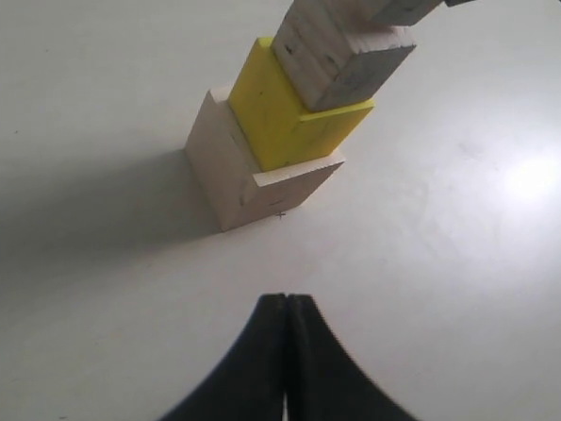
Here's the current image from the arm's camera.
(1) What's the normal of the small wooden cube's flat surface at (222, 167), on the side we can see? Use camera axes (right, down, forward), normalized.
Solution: x=-0.80, y=0.27, z=-0.53
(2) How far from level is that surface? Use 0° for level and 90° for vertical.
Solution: 89 degrees
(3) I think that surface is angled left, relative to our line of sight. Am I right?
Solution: Yes
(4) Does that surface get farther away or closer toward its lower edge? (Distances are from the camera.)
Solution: Farther away
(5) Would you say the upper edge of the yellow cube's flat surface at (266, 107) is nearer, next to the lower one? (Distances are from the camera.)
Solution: Yes
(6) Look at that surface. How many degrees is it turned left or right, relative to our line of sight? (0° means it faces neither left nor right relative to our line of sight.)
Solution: 55 degrees left
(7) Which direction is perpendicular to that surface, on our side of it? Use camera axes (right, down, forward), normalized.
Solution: x=-0.79, y=0.26, z=-0.55
